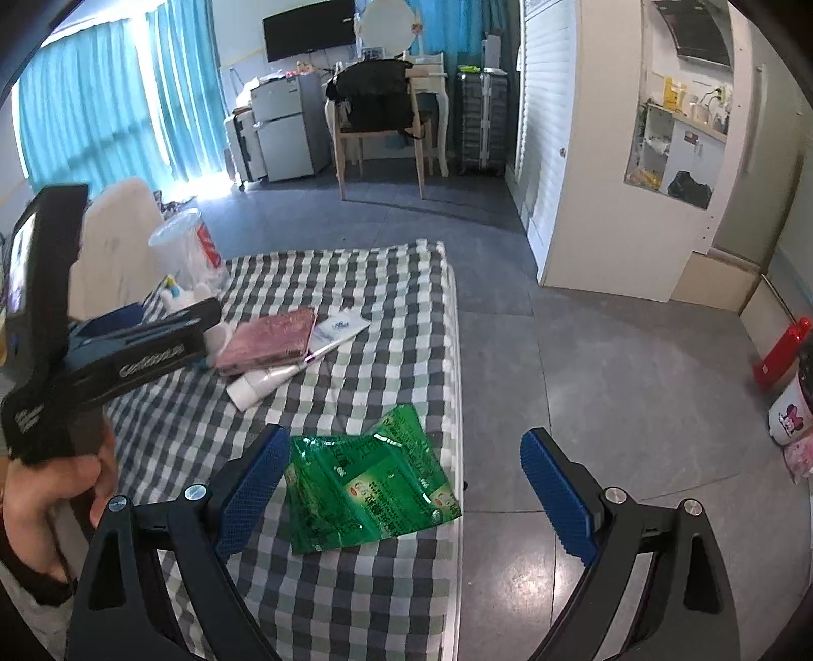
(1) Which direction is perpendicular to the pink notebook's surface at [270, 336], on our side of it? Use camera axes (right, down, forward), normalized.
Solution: (-0.11, -0.83, -0.54)
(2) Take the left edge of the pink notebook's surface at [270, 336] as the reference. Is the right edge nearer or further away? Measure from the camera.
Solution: Nearer
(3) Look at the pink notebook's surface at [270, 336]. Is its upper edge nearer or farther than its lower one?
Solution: Farther
